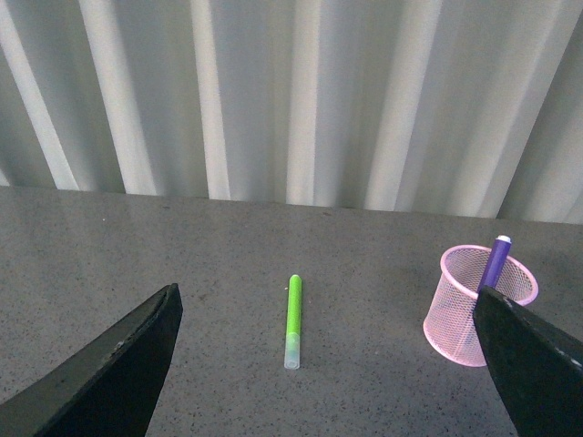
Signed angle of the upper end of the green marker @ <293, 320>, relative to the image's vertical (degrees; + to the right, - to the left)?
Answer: 2
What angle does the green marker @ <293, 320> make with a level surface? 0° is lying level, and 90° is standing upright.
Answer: 3 deg
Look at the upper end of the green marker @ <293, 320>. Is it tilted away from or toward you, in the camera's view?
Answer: away from me
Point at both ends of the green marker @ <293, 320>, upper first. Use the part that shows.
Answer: <295, 275> and <291, 369>
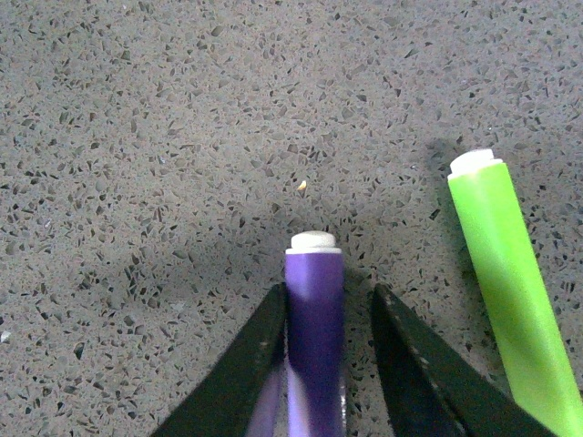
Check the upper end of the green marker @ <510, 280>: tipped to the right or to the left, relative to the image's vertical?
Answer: to the left
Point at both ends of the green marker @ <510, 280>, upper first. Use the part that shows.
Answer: <468, 152> and <562, 436>
